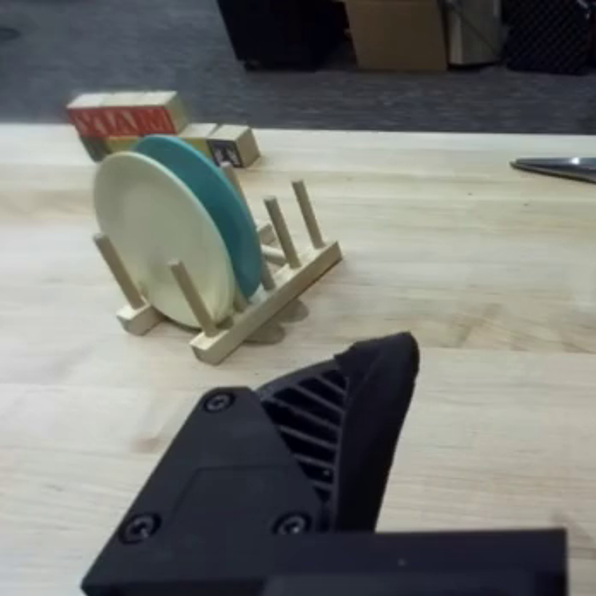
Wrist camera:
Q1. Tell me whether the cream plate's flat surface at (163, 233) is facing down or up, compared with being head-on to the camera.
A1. down

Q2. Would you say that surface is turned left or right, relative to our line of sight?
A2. left

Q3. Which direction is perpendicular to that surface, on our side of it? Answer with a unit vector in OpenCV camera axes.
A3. (-0.68, 0.45, -0.58)

